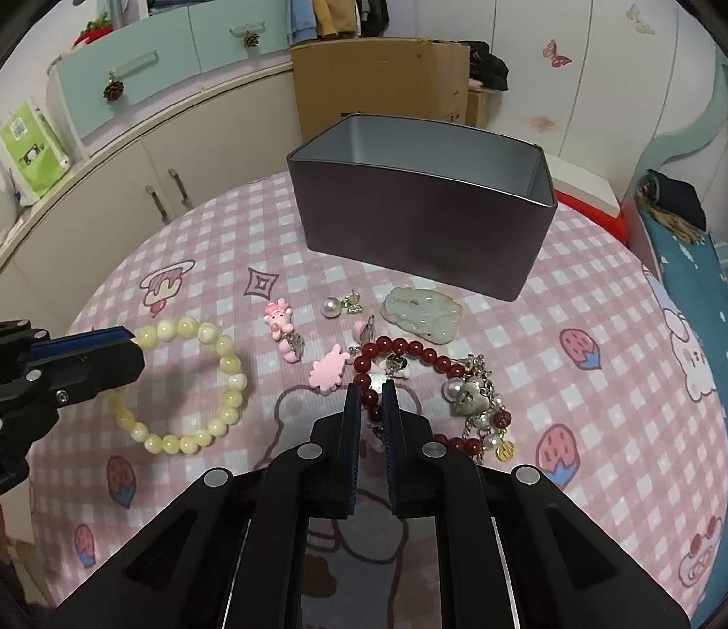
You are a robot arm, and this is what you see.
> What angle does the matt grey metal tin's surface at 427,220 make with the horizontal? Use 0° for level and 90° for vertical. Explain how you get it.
Normal (right, down, forward): (-0.38, 0.76, -0.52)
Up: (-0.06, -0.59, -0.81)
Result: 90°
